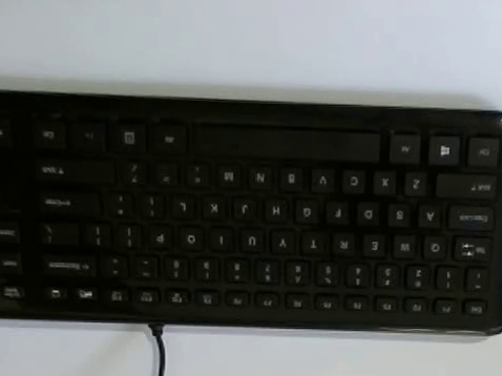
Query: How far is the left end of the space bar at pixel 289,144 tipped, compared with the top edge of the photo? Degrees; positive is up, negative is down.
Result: 3
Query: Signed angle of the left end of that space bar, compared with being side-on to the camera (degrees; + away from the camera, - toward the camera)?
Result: 4
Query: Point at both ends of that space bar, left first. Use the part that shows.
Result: 195,140 and 380,148
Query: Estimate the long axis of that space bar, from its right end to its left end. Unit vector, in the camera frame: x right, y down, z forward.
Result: x=-0.99, y=-0.03, z=0.12
